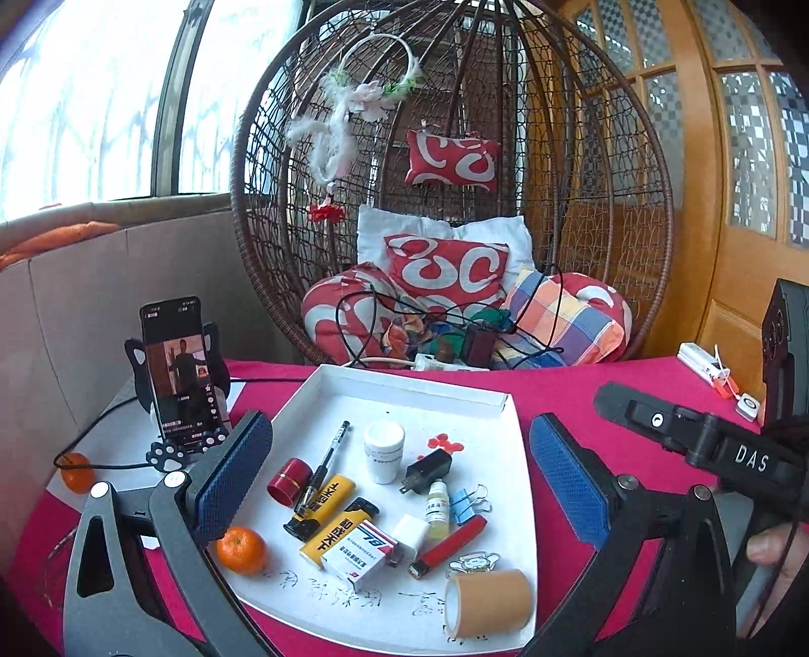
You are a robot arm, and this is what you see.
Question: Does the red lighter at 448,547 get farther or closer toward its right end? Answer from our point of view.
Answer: farther

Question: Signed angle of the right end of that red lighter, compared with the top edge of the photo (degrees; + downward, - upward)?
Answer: -37

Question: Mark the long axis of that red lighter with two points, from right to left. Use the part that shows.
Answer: 484,517 and 410,574

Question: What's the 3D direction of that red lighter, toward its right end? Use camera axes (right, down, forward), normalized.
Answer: x=0.76, y=-0.18, z=0.62

